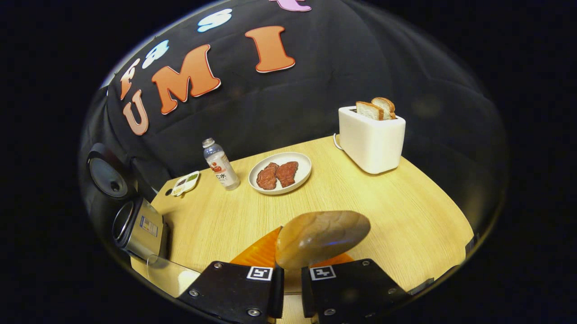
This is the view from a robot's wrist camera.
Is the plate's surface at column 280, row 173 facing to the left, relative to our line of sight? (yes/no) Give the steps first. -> Normal (right, down, forward): x=-0.27, y=-0.79, z=-0.55
Result: Yes.
